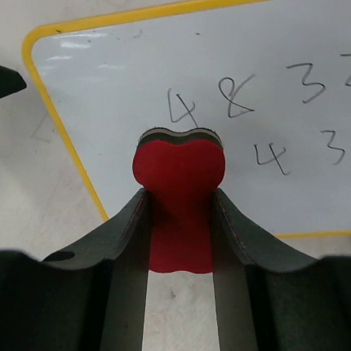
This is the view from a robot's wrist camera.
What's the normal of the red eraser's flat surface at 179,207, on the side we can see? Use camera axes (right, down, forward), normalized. (-0.02, 0.48, -0.87)
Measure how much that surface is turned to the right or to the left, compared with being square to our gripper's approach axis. 0°
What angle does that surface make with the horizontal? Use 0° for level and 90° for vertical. 45°
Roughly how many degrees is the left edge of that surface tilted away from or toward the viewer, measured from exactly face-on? 1° away from the viewer
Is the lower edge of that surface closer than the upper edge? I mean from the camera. no
